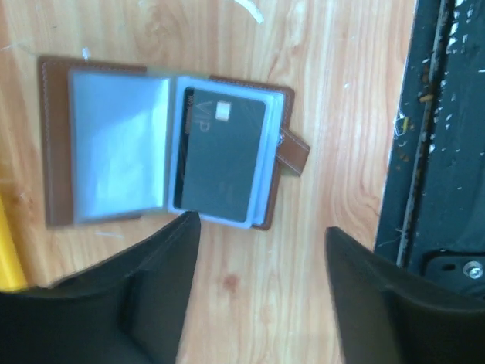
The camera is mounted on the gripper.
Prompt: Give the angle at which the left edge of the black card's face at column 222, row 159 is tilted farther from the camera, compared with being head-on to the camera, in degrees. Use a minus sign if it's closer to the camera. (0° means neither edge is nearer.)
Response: 9

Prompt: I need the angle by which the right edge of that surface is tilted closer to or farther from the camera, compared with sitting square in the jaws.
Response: 1° closer to the camera

